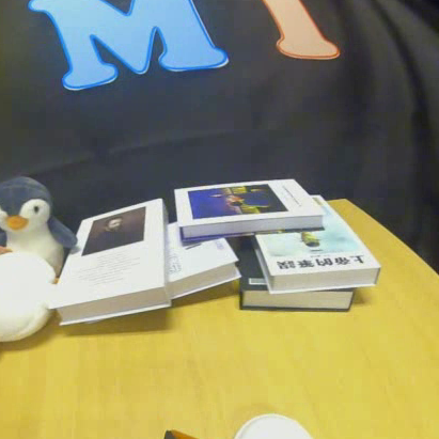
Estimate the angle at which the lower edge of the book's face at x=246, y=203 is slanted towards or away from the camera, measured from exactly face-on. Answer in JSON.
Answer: {"direction": "towards", "degrees": 64}
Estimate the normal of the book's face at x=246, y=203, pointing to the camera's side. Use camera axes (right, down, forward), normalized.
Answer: [-0.07, -0.88, -0.48]
